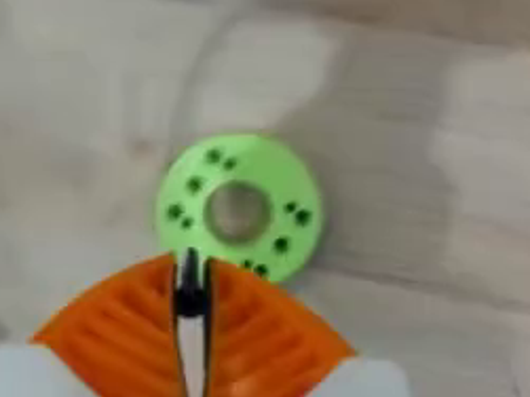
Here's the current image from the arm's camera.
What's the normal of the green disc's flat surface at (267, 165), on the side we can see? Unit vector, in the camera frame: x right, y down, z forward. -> x=0.02, y=0.14, z=-0.99
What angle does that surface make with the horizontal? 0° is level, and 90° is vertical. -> 1 deg
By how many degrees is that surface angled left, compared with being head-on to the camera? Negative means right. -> -1
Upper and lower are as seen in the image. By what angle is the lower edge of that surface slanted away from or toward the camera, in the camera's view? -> 6 deg away
